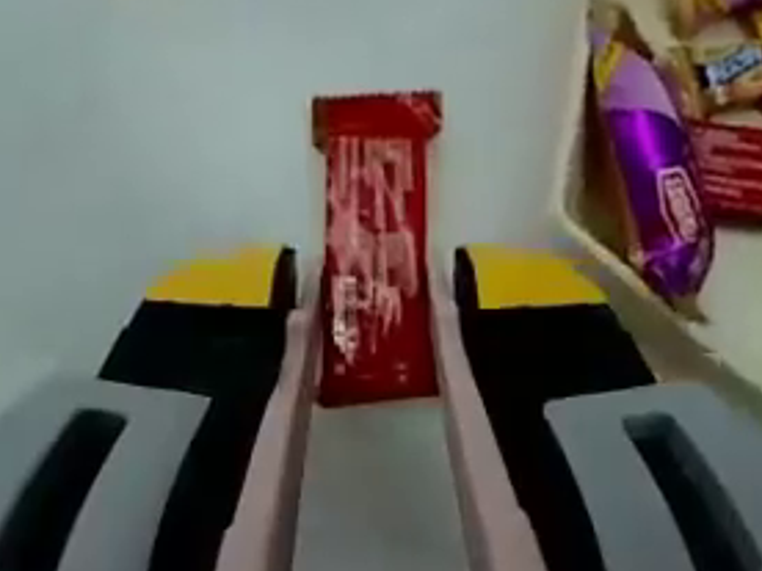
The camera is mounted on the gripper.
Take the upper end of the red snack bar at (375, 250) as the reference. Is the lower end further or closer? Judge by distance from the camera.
closer

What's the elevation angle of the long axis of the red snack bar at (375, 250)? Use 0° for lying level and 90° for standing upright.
4°

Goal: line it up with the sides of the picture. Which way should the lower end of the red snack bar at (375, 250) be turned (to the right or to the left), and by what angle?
turn it left by 2°

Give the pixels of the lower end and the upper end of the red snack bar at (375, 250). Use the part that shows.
(380, 404) and (371, 93)

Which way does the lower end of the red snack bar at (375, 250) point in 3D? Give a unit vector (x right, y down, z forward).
x=0.03, y=0.98, z=-0.22

